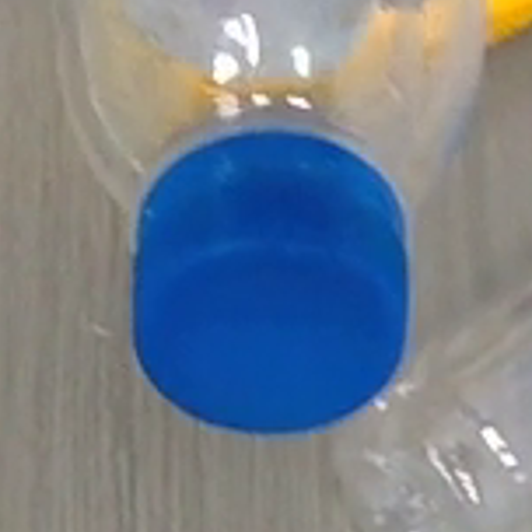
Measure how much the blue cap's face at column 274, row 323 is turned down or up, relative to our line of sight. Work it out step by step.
Normal (right, down, forward): (0.06, 0.55, -0.83)
Result: down by 36 deg
